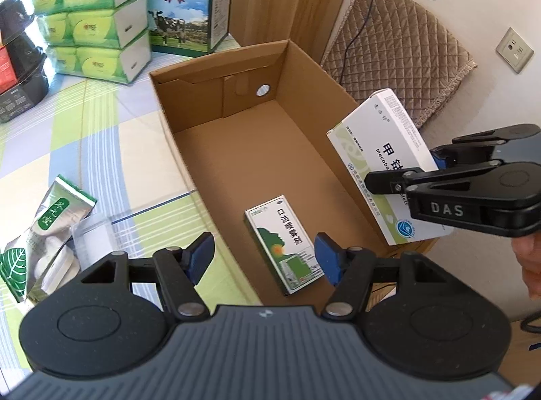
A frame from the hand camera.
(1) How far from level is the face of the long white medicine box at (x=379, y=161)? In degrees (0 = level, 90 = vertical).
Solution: 86°.
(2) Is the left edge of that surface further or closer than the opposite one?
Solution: Further.
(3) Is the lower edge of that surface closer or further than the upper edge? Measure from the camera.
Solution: Further.
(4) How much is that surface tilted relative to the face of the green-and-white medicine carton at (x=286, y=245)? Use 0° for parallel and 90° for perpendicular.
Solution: 86°.
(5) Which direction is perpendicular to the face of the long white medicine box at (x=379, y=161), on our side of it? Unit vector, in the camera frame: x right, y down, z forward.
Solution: (-0.84, 0.38, -0.40)
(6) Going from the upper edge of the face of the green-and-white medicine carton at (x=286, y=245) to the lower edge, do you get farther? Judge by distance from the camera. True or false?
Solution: False.
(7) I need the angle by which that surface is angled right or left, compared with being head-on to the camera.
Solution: Right by 13°.
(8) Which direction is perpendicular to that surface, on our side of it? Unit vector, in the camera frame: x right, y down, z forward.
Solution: (0.16, -0.41, -0.90)
